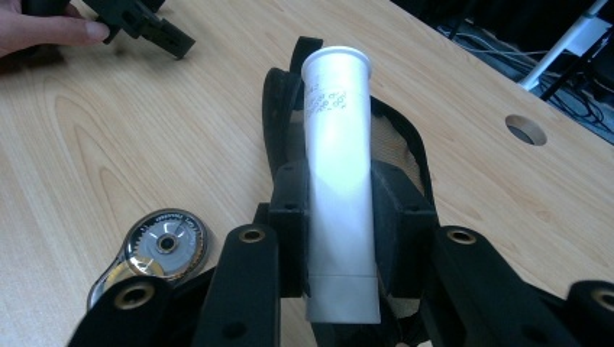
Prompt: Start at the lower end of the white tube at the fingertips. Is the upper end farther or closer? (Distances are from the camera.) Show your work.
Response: Ends: upper (337, 46); lower (342, 322)
Axis, lower to upper (right, down, forward): (0.01, -0.96, 0.29)
Result: Farther.

